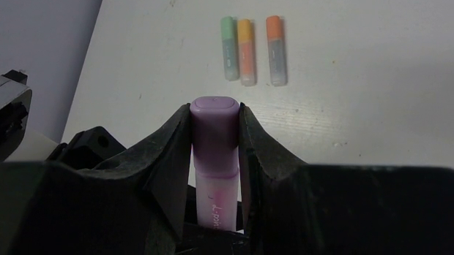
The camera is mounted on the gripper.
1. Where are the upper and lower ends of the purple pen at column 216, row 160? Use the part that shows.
column 216, row 96 and column 217, row 231
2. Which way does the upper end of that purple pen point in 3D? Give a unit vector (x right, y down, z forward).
x=0.01, y=-0.79, z=-0.61
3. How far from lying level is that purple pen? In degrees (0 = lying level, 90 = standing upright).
38°
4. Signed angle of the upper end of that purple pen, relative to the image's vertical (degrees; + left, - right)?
0
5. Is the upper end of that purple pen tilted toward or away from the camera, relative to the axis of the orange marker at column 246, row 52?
toward
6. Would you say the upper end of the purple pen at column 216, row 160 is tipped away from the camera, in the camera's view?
no
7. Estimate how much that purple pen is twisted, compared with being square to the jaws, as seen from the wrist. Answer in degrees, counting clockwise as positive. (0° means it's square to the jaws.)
1
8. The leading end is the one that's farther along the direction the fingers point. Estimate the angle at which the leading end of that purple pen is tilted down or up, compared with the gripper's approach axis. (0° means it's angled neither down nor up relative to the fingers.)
68° up
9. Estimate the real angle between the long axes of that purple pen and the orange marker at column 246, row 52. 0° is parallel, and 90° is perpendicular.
41°
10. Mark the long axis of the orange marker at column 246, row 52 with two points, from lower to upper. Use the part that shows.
column 248, row 85 and column 243, row 19
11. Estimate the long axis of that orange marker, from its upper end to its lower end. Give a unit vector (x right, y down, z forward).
x=0.05, y=1.00, z=-0.05
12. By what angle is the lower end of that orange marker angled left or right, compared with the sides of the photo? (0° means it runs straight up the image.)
4° right
